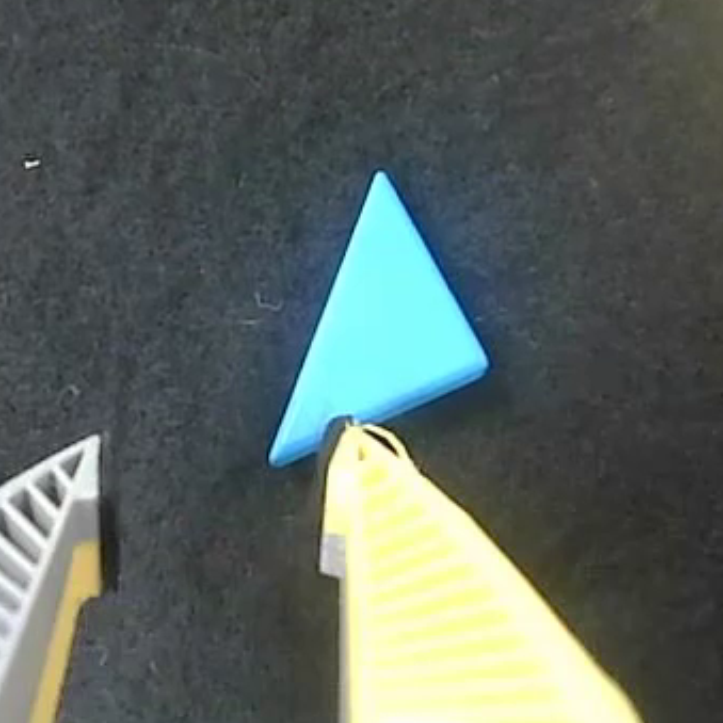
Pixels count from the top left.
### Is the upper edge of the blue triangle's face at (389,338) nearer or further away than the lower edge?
further away

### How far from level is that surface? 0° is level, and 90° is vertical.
1 degree

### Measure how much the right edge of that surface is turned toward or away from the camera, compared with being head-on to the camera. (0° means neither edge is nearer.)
2 degrees toward

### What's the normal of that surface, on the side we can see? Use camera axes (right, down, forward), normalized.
[-0.05, -0.18, -0.98]

